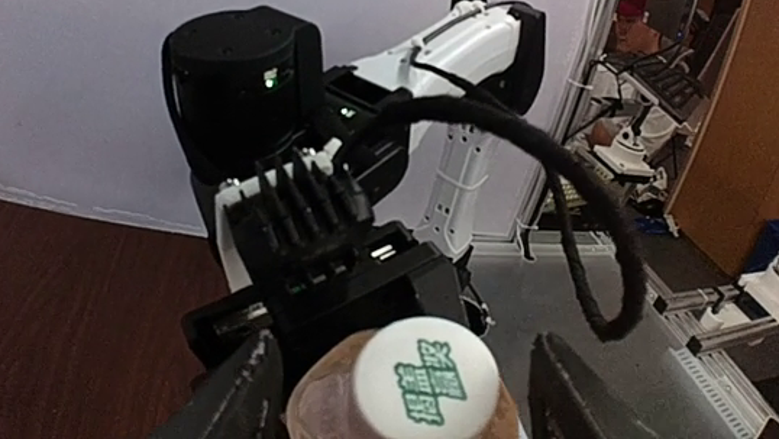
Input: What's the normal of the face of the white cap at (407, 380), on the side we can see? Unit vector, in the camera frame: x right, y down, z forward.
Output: [0.15, -0.63, -0.76]
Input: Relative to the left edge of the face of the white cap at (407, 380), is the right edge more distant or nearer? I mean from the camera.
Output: More distant
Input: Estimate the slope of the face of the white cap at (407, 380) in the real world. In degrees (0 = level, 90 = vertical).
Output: 17 degrees
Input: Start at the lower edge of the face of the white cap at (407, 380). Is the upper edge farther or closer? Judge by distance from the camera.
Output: Farther
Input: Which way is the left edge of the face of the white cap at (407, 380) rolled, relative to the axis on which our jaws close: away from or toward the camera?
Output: Toward the camera
